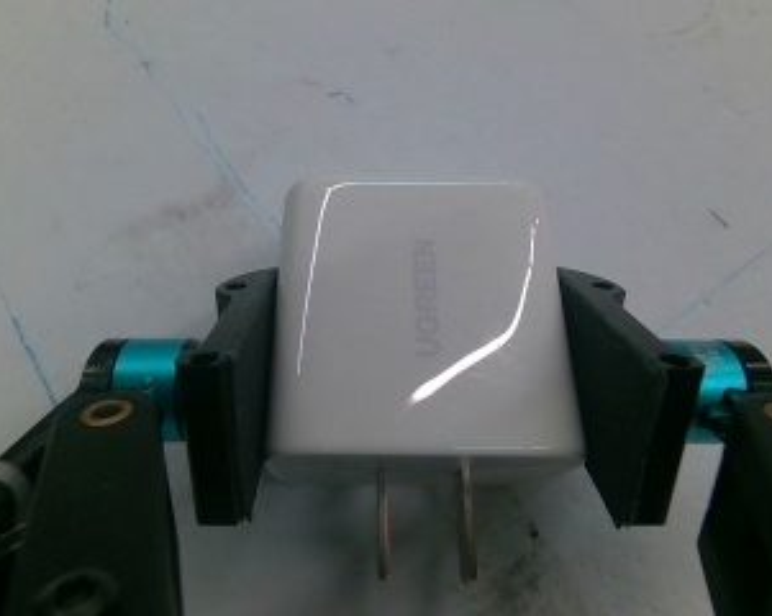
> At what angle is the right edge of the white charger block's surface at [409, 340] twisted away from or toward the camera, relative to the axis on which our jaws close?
Away by 1°.
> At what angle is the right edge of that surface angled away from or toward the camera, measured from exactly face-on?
Away by 6°.
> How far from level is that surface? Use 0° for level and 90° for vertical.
3°.
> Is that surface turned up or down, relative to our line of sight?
Up.
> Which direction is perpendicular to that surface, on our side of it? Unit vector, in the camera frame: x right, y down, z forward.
[0.06, -0.41, -0.91]
